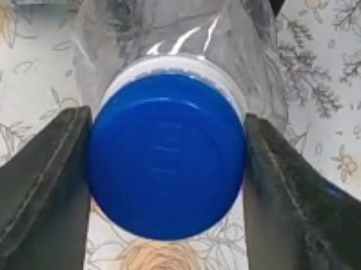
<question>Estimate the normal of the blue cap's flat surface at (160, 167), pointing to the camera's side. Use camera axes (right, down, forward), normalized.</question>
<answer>x=-0.06, y=0.33, z=-0.94</answer>
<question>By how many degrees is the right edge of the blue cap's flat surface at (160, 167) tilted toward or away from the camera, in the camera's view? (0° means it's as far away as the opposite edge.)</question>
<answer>toward by 5 deg</answer>
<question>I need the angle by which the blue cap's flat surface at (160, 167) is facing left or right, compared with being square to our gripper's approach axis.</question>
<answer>left by 4 deg</answer>
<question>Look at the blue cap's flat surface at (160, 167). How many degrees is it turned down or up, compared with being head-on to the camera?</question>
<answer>down by 22 deg</answer>
